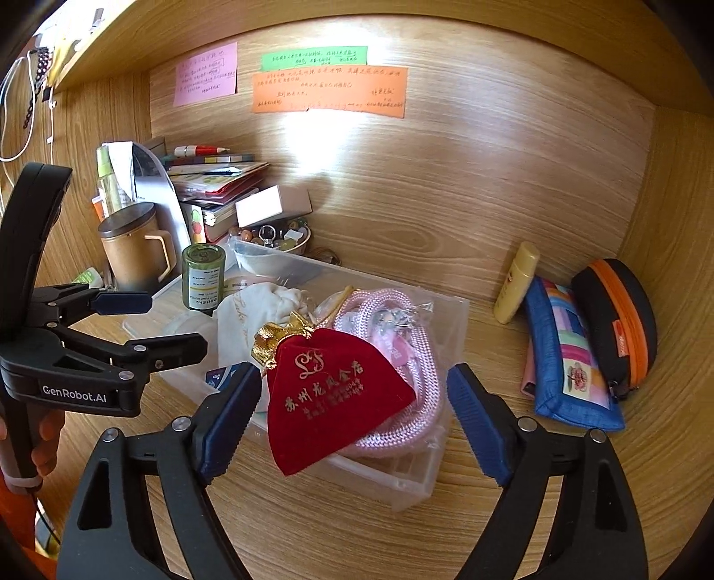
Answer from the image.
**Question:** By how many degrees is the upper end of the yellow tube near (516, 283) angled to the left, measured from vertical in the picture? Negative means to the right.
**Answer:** -22

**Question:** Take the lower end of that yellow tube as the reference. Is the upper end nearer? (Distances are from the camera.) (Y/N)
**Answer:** Y

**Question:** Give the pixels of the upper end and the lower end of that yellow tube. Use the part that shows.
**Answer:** (531, 242) and (499, 322)

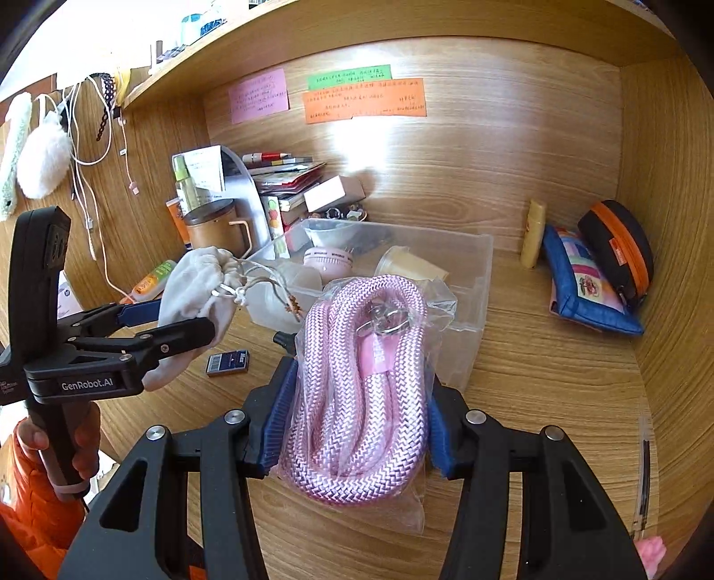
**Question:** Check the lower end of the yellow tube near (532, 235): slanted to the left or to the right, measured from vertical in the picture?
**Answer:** To the left

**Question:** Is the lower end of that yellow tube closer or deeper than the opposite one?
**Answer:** Deeper

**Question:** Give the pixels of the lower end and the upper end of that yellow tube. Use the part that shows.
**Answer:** (525, 268) and (538, 201)

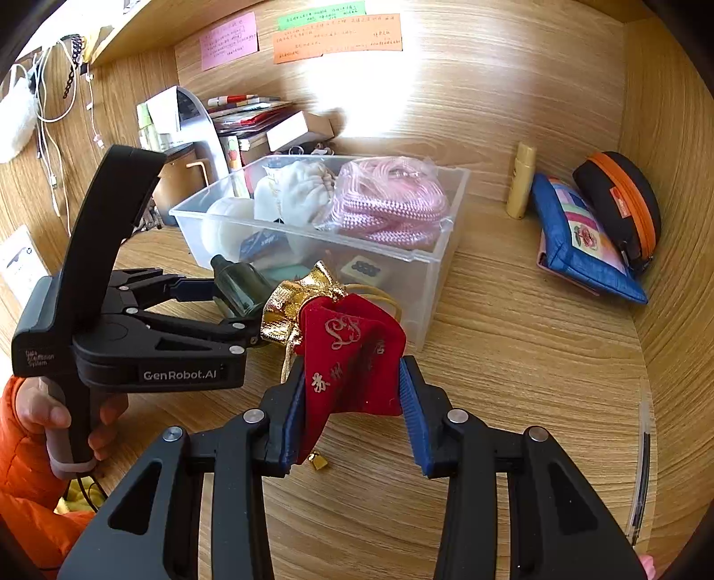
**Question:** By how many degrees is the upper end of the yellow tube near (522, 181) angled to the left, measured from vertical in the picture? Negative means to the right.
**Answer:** -11

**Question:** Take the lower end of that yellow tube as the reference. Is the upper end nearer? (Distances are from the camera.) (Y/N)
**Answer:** Y

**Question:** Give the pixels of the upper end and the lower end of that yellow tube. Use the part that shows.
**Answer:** (528, 144) and (514, 218)

